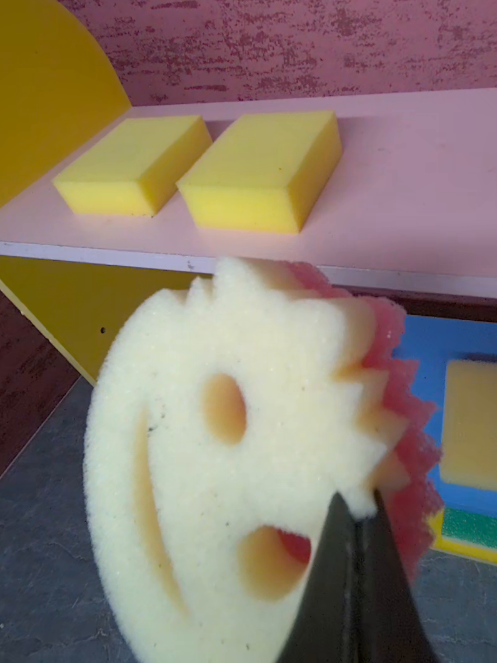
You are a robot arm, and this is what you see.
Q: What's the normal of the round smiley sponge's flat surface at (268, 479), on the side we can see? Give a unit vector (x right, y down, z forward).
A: (-0.73, 0.07, -0.68)
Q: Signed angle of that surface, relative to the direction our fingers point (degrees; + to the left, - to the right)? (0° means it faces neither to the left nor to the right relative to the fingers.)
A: 38
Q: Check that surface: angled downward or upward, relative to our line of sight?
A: down
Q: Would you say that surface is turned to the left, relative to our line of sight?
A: yes
